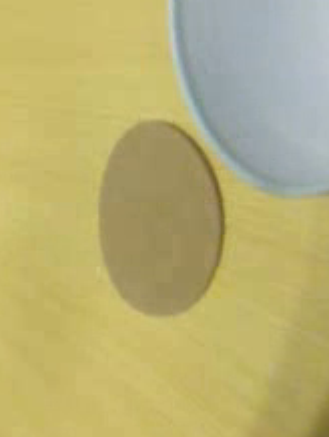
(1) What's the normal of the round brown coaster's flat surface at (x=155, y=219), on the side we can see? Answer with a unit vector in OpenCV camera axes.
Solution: x=-0.80, y=0.03, z=-0.60
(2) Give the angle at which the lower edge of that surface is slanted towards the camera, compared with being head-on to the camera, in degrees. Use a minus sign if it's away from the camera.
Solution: -3
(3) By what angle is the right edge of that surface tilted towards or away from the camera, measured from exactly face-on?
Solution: 54° towards
